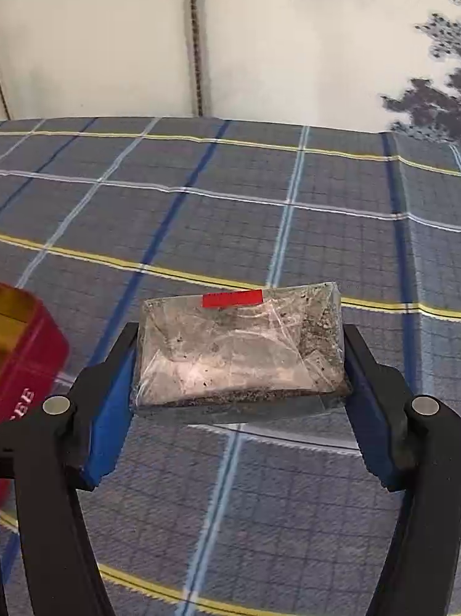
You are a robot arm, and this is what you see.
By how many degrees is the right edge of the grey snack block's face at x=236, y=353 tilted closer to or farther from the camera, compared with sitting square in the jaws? 3° closer
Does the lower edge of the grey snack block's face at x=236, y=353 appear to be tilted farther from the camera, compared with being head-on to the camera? nope
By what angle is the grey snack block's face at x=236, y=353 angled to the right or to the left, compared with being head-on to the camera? 3° left
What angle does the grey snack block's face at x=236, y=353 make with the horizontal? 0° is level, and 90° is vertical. 10°
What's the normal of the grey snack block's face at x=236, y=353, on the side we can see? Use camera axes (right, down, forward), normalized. [-0.06, -0.45, -0.89]
